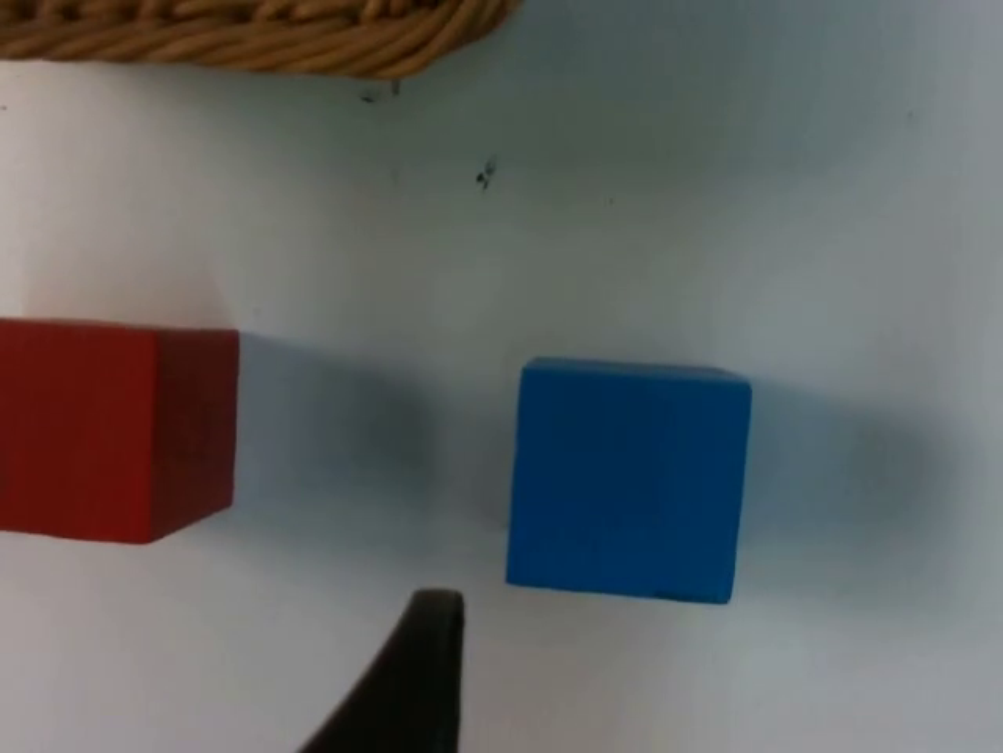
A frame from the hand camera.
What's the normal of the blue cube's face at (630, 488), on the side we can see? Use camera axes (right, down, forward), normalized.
(-0.10, 0.02, -0.99)

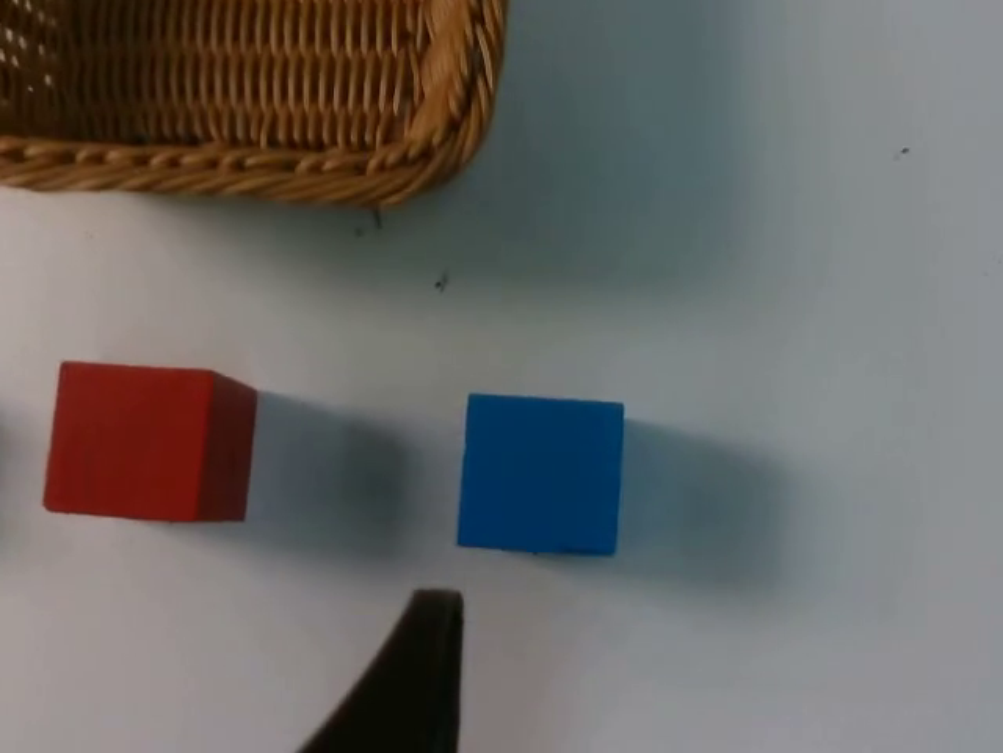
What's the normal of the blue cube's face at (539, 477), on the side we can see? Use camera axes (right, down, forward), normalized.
(-0.03, -0.18, -0.98)

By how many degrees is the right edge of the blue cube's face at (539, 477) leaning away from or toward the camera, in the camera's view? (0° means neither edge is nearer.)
0 deg

